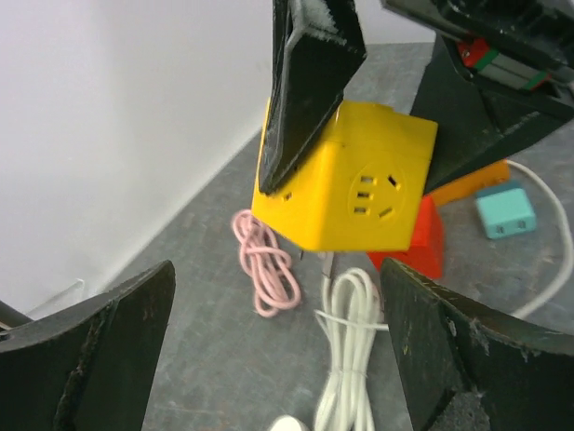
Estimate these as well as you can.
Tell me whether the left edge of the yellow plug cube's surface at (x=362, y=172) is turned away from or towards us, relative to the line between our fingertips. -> Towards us.
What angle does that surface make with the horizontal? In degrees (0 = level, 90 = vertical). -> 79 deg.
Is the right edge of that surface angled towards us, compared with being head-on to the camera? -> No.
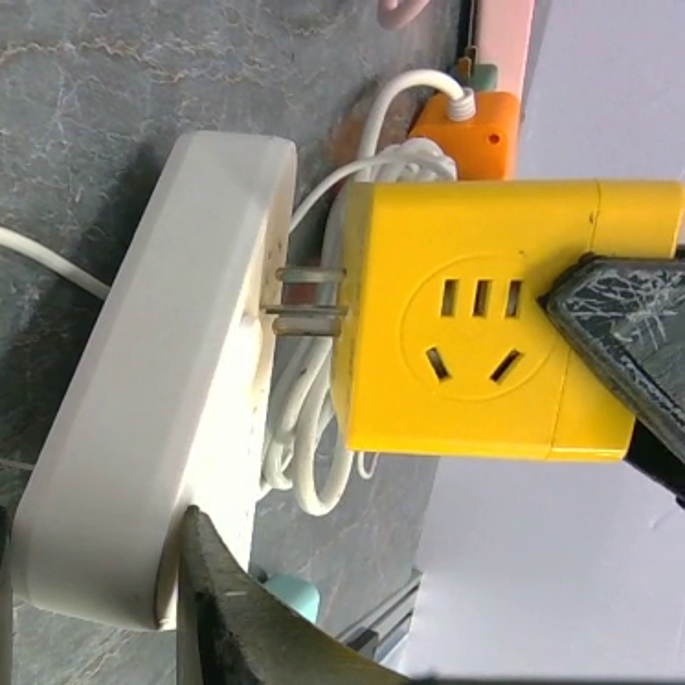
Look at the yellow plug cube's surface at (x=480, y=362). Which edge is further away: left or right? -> The right edge.
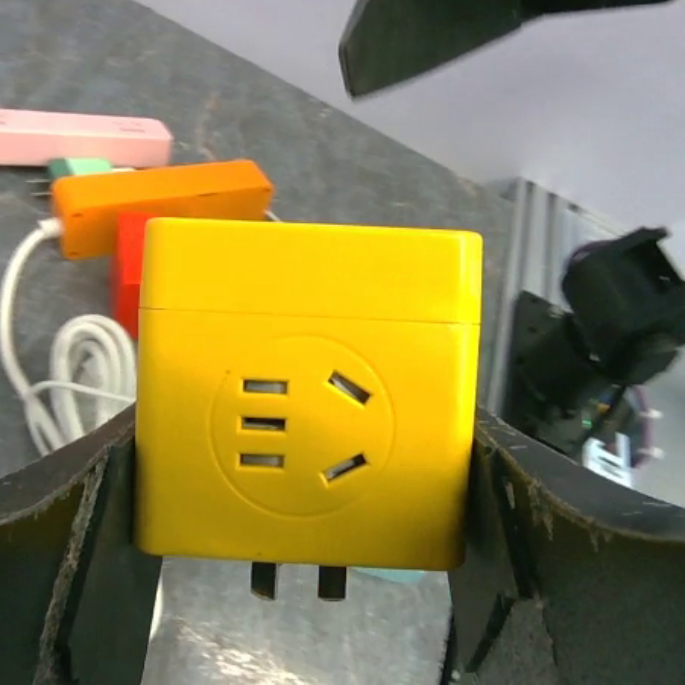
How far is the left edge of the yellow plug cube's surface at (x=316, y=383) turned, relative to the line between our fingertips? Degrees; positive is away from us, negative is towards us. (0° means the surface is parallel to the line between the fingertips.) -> 0
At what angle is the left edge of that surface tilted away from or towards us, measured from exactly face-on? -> 0 deg.
